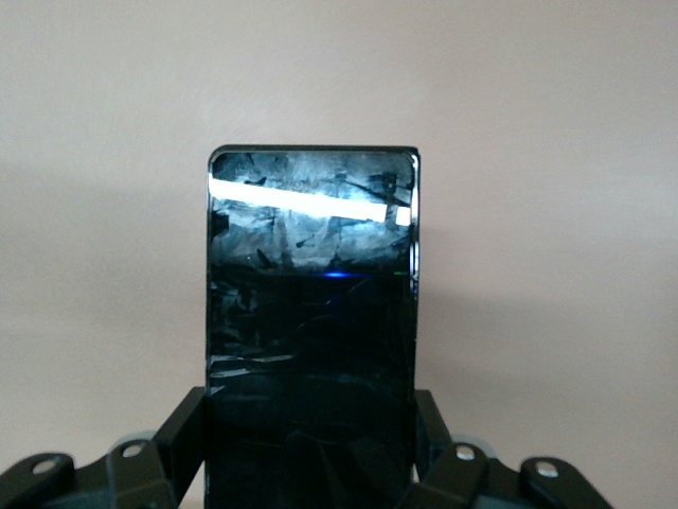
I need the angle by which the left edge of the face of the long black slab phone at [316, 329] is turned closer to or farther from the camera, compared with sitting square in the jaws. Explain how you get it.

Normal (right, down, forward): (-0.03, 0.02, -1.00)
Line between the fingertips: (1.00, -0.01, 0.00)
Result: Farther from the camera by 2 degrees.

